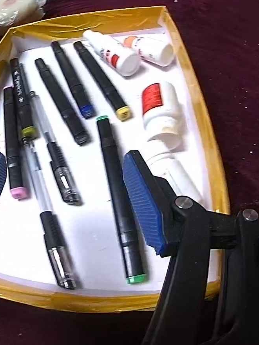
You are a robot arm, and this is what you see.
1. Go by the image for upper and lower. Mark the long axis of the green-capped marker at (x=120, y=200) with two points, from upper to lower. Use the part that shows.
(x=100, y=116) and (x=137, y=283)
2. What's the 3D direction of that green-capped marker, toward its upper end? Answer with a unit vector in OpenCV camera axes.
(-0.25, -0.87, 0.43)
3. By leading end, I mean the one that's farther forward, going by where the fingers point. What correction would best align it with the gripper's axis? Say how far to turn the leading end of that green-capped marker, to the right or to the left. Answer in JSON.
{"turn": "right", "degrees": 5}
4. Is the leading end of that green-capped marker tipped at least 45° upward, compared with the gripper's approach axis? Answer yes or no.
no
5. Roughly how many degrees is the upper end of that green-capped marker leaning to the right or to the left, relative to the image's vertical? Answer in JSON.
{"direction": "left", "degrees": 13}
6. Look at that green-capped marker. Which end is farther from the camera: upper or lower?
the upper end
